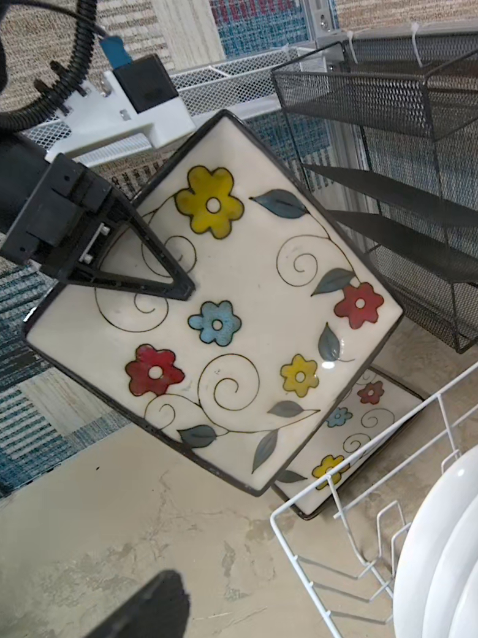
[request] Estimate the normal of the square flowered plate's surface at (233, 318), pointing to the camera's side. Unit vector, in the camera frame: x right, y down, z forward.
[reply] x=0.11, y=0.11, z=-0.99
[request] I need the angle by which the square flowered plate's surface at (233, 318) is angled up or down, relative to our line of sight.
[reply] down by 6°
